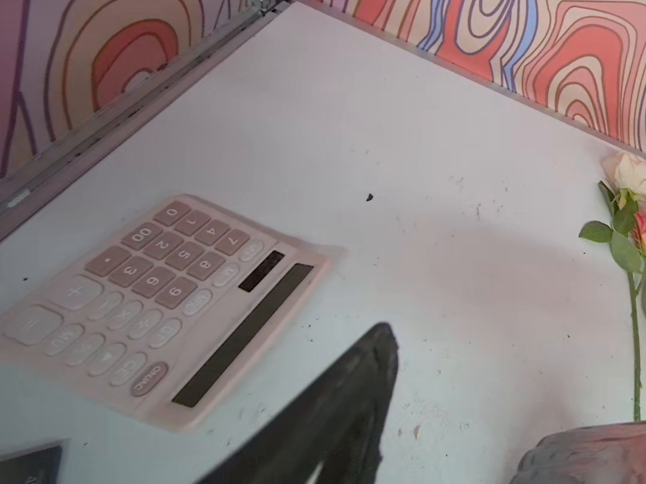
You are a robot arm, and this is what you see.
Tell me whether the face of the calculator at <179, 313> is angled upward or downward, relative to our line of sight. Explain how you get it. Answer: Normal (right, down, forward): (-0.07, -0.53, -0.84)
Result: Upward
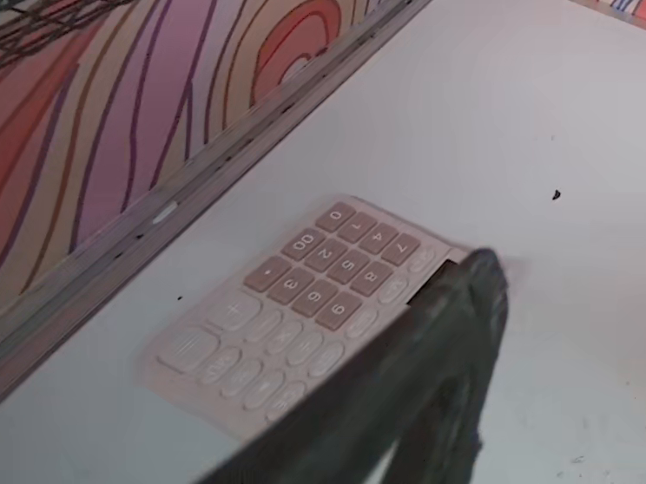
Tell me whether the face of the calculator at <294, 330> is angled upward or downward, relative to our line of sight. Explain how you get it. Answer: Normal (right, down, forward): (-0.15, -0.63, -0.76)
Result: Upward
